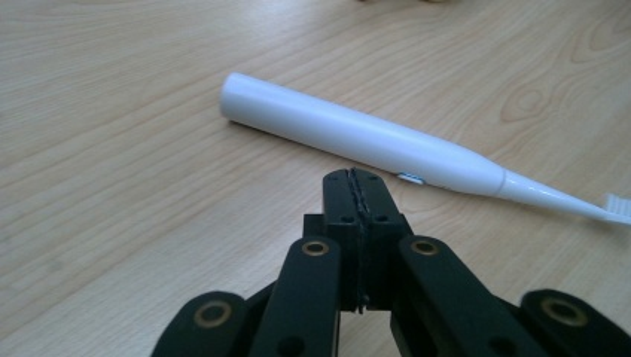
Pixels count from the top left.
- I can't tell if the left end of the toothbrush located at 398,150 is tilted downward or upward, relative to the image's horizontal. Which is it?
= upward
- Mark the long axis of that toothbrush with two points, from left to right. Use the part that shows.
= 220,92 and 630,225
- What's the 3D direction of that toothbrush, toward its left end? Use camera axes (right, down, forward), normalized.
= x=-0.95, y=-0.31, z=0.03
